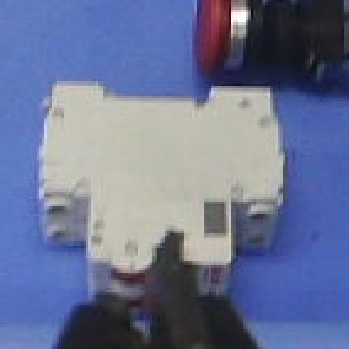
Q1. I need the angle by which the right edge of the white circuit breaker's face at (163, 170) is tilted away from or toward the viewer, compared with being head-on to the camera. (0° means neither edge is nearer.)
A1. 3 degrees away

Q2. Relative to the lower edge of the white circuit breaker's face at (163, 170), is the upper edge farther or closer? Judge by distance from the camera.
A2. farther

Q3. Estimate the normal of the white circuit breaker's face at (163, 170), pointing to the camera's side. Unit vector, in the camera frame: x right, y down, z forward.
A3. [0.05, -0.51, -0.86]

